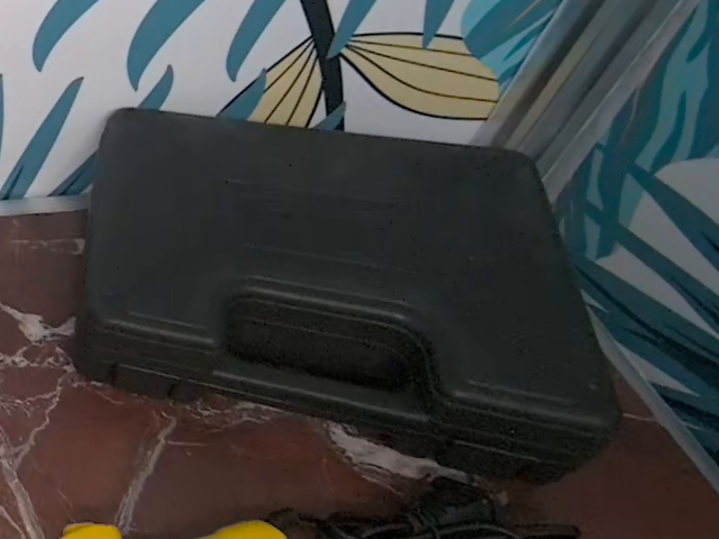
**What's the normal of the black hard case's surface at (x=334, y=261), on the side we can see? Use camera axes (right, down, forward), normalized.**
[0.34, -0.63, -0.70]

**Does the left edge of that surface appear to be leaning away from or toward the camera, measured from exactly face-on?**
Toward the camera.

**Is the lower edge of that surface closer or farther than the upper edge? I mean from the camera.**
Closer.

